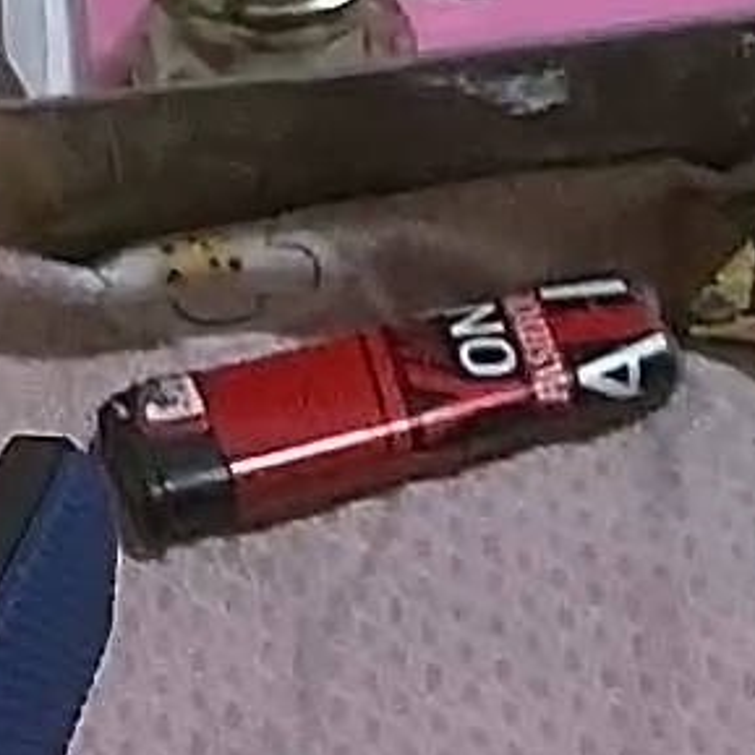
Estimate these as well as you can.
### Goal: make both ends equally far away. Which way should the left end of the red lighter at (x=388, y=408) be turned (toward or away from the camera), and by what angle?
turn it away from the camera by 19 degrees

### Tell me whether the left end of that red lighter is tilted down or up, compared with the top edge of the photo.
down

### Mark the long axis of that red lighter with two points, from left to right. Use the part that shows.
(x=102, y=487) and (x=673, y=322)

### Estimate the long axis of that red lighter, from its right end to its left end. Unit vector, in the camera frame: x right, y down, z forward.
[-0.91, 0.26, -0.32]

